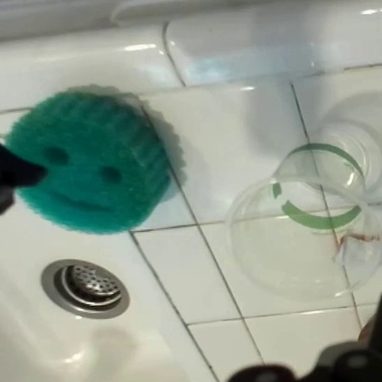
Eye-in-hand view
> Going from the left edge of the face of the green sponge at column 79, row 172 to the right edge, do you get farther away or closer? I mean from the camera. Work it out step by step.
Normal (right, down, forward): [-0.28, 0.51, -0.81]
Result: closer
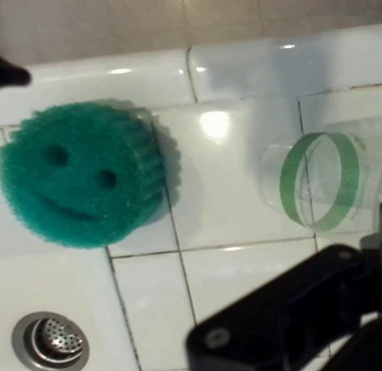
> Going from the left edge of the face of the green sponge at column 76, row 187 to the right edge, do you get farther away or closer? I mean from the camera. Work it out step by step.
Normal (right, down, forward): [-0.27, 0.26, -0.93]
Result: closer
